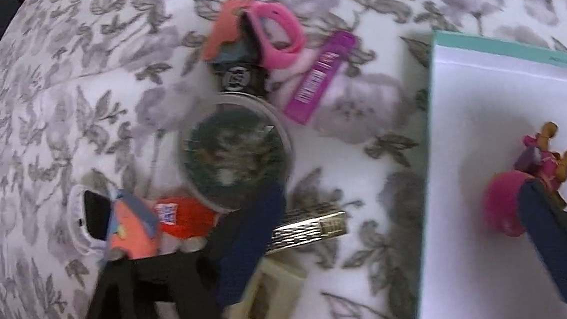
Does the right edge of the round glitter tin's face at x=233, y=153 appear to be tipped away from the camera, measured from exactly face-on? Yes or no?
no
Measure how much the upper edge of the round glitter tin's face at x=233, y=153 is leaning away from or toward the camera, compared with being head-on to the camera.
toward the camera by 6°
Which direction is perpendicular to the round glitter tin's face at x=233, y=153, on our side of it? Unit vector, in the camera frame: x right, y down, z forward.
(-0.14, 0.11, -0.98)
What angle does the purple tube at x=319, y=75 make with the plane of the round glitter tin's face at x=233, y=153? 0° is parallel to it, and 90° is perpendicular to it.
19°
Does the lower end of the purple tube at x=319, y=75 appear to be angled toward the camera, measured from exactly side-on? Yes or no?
yes
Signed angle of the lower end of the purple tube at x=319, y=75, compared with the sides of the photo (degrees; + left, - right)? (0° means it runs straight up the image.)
32
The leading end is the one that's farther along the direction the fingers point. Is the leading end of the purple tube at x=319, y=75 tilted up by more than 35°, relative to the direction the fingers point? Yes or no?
yes
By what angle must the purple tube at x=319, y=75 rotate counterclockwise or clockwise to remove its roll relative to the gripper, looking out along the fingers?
turn it counterclockwise by 29°
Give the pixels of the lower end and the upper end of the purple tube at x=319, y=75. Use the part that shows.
x=292, y=120 and x=347, y=30
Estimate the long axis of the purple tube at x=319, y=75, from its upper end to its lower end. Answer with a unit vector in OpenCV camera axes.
(-0.48, 0.86, -0.16)
